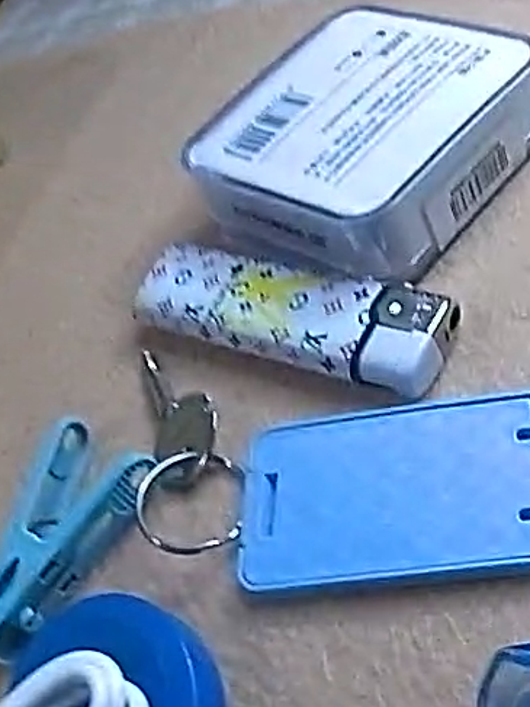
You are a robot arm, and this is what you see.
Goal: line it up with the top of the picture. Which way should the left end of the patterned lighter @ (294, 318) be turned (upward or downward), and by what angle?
Turn it downward by 15 deg.
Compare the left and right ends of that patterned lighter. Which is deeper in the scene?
The left end.
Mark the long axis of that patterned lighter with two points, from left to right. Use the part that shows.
(140, 280) and (449, 360)
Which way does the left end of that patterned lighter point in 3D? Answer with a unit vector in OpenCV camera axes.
[-0.76, -0.23, 0.60]
